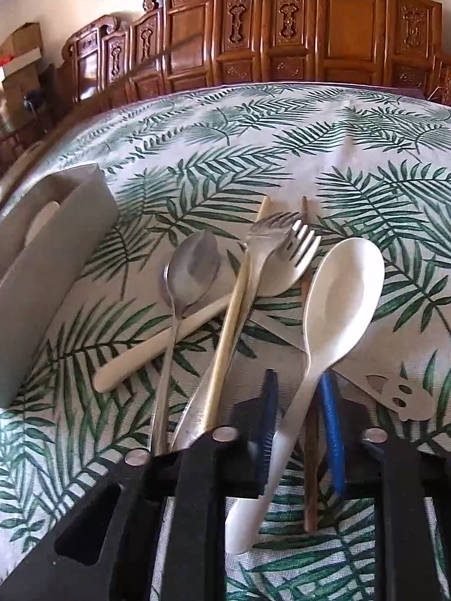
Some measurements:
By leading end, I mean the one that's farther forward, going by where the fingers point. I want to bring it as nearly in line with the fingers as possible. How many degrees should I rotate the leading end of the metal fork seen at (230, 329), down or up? Turn it 49 deg down.
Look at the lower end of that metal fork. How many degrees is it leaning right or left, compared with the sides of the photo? 19 deg left.
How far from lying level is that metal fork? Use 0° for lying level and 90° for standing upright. 6 deg.
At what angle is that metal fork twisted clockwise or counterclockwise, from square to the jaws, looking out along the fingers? 18 deg clockwise.
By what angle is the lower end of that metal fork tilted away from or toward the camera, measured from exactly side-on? 22 deg toward.
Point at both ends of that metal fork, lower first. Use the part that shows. (190, 456) and (279, 204)
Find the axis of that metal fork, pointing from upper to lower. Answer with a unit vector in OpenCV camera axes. [-0.34, 0.86, -0.38]
